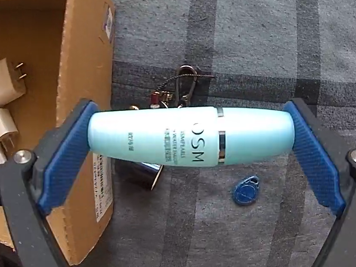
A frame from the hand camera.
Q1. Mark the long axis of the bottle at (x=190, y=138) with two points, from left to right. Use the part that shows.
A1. (x=87, y=133) and (x=294, y=131)

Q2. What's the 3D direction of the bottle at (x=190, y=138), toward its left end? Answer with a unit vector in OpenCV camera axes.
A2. x=-1.00, y=0.00, z=0.05

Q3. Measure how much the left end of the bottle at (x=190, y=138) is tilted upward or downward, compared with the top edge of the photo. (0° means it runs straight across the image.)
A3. 0 degrees

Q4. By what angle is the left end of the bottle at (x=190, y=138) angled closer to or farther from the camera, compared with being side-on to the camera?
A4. 0 degrees

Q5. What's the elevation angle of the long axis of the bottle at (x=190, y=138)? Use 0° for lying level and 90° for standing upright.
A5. 1 degree

